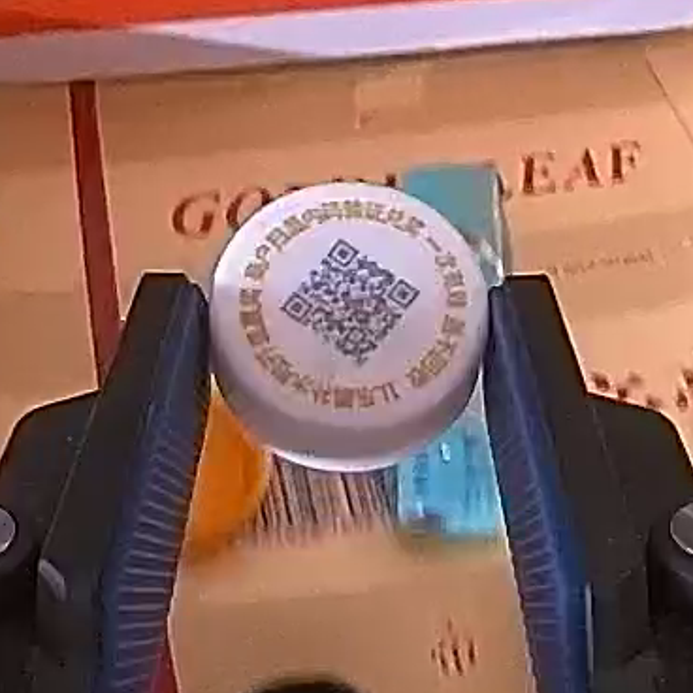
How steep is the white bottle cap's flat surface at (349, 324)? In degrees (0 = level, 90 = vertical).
13°.
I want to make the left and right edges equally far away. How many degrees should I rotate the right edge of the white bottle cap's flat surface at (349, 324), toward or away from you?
Turn it toward me by 3°.
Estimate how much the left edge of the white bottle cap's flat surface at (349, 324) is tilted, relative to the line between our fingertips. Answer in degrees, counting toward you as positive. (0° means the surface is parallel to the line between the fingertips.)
2
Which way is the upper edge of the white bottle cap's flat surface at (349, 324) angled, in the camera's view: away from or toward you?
Away.
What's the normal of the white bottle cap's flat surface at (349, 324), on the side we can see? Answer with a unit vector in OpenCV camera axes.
[0.05, -0.31, -0.95]
